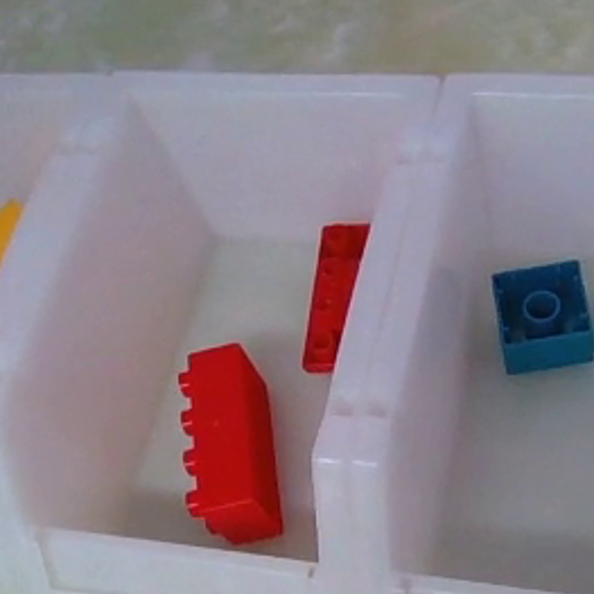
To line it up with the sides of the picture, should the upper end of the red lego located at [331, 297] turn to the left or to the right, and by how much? turn it 12 degrees left
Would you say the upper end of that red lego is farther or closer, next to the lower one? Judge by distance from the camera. farther
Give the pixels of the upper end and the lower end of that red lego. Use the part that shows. [347, 219] and [315, 373]
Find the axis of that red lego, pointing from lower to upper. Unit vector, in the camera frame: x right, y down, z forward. x=0.20, y=-0.81, z=0.54
